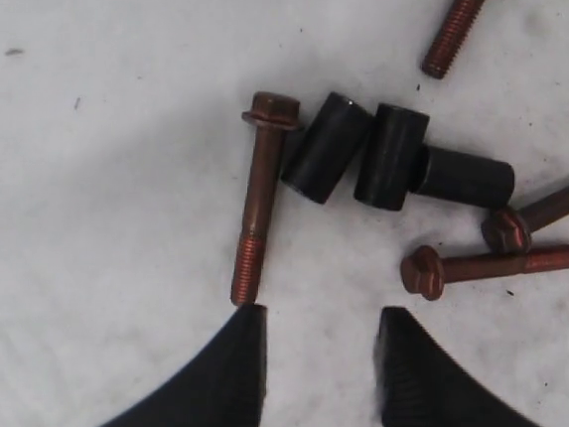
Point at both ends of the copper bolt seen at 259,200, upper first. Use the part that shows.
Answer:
275,93 and 243,306
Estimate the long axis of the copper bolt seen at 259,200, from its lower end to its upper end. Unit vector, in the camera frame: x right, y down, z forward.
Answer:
x=0.16, y=-0.94, z=-0.31
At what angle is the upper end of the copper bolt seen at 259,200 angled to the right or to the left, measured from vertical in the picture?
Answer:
9° right
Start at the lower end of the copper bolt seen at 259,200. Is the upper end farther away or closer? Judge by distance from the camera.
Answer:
closer
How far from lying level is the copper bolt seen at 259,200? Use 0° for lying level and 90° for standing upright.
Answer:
5°
